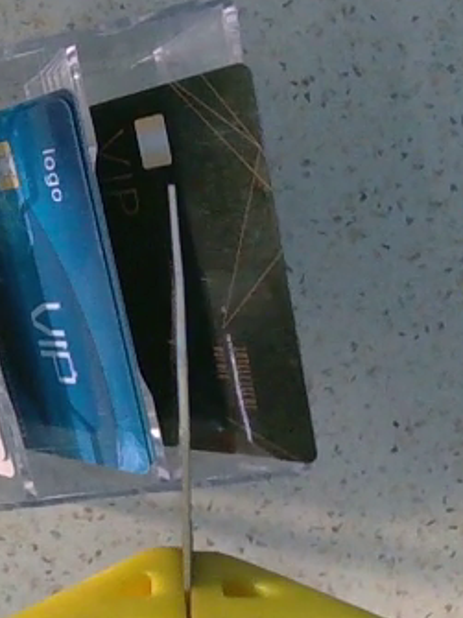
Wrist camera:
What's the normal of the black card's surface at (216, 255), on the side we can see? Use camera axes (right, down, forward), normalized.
(-0.53, 0.28, -0.80)
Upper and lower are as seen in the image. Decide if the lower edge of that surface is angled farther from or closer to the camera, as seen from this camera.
Farther from the camera
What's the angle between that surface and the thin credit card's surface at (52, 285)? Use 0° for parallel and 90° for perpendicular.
2°
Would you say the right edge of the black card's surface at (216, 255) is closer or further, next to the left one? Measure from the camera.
Closer
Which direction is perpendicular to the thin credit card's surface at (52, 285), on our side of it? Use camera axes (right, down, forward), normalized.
(-0.56, 0.29, -0.78)
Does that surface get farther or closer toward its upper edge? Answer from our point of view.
Closer
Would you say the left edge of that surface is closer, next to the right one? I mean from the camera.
No
